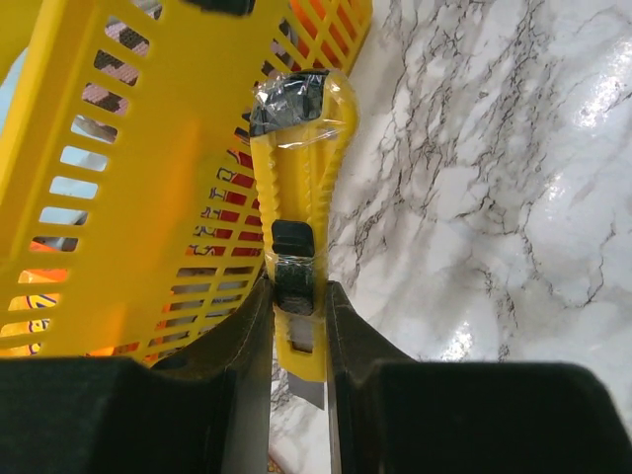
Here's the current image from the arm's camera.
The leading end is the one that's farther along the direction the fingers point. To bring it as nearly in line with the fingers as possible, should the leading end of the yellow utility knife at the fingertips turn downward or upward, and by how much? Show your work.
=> Ends: upper (296, 68); lower (301, 408)
Axis, lower to upper (right, down, forward): x=0.01, y=-0.83, z=-0.55
Fingers: x=0.00, y=-0.76, z=0.65
Result: turn it 74 degrees downward
